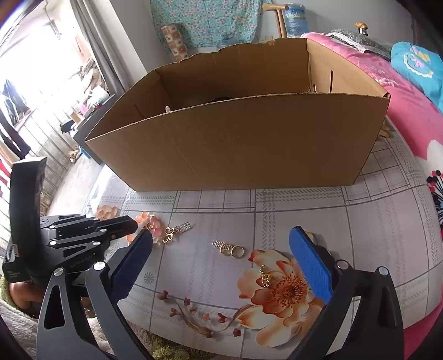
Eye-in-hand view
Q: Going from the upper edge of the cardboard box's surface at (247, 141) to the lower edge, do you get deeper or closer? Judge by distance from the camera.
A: deeper
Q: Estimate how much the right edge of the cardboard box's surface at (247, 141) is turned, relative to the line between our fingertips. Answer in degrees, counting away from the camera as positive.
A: -8
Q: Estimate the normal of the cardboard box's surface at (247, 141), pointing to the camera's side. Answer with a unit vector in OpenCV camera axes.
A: x=-0.13, y=0.85, z=-0.51
